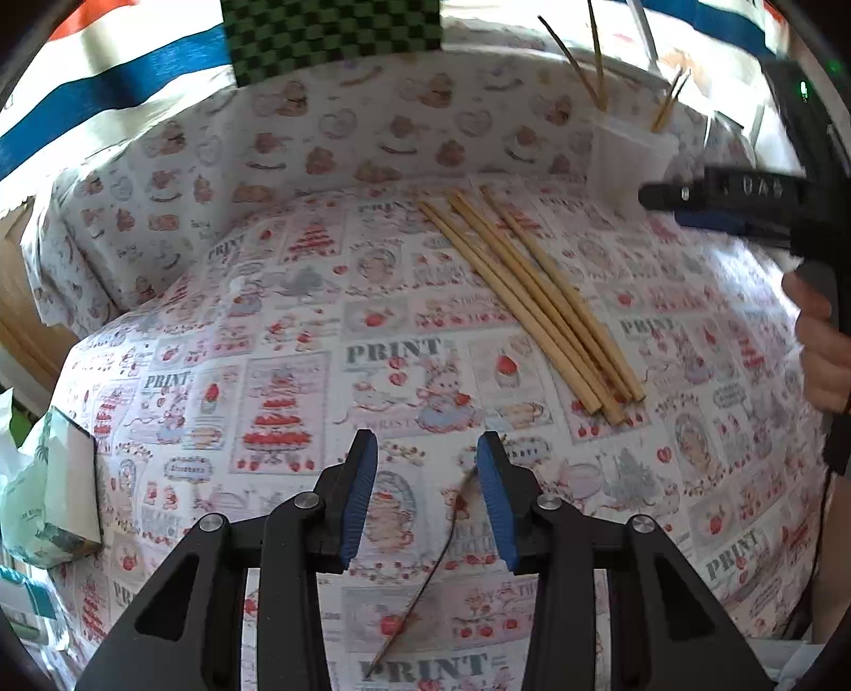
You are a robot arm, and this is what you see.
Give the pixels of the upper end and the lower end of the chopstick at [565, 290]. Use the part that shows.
[481, 187] and [636, 403]
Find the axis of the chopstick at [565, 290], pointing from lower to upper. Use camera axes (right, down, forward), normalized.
[-0.24, -0.77, 0.59]
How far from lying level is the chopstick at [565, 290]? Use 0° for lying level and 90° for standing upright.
1°
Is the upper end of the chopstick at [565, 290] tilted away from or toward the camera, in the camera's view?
Away
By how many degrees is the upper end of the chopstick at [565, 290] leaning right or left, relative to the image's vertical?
Left by 36°
